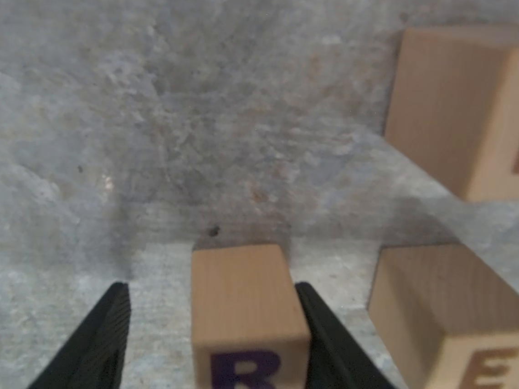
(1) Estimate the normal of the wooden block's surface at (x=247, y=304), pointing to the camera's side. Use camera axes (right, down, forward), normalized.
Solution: [0.00, -0.81, -0.59]
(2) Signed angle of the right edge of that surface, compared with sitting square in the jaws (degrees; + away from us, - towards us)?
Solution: -4
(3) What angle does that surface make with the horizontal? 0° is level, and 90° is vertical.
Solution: 89 degrees
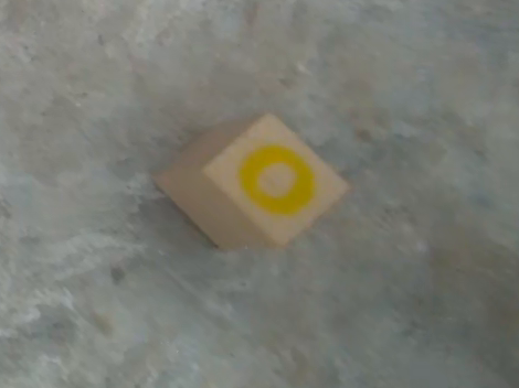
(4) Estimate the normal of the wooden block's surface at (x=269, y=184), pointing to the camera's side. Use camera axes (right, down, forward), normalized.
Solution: [0.53, -0.12, -0.84]
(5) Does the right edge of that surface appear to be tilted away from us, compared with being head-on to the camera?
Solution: Yep
